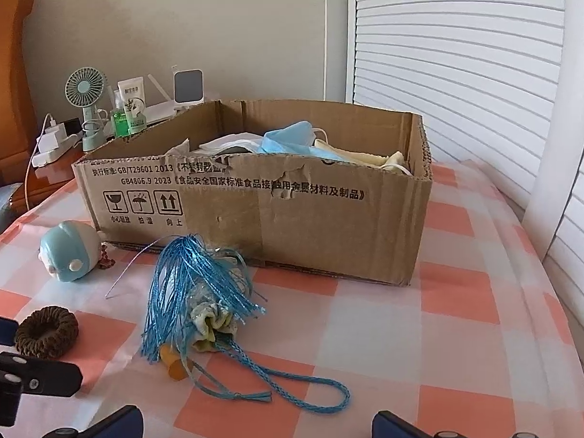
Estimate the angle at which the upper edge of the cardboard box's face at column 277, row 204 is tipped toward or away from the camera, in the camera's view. 27 degrees toward.
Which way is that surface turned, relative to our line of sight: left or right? Left.
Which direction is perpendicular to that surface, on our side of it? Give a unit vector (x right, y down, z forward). x=-0.26, y=0.46, z=-0.85
